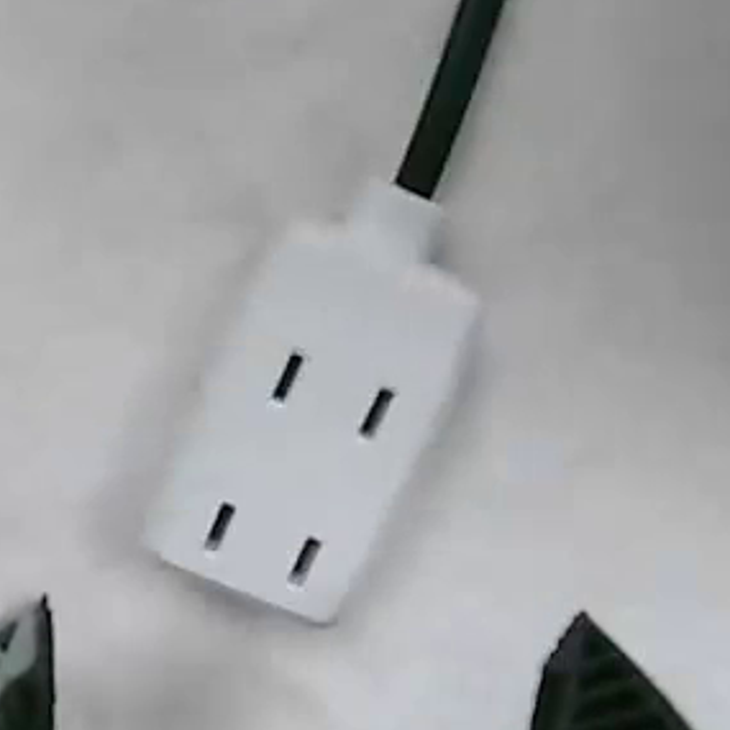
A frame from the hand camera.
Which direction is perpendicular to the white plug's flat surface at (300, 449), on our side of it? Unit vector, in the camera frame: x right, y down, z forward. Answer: x=0.09, y=0.19, z=-0.98
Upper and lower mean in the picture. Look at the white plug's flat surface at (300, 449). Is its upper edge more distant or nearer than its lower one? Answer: Nearer
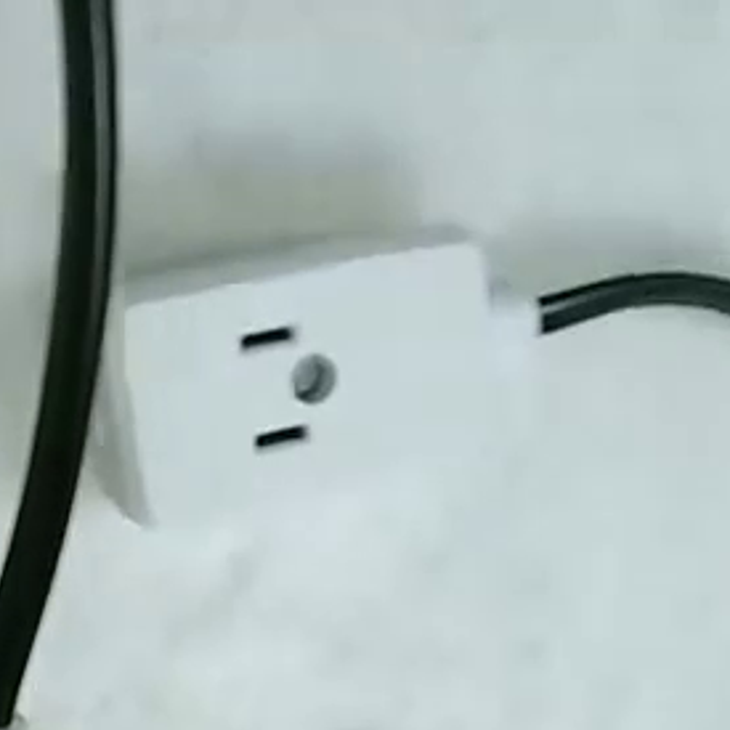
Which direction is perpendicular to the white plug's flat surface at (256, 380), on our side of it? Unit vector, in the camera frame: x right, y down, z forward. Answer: x=0.45, y=0.12, z=-0.88
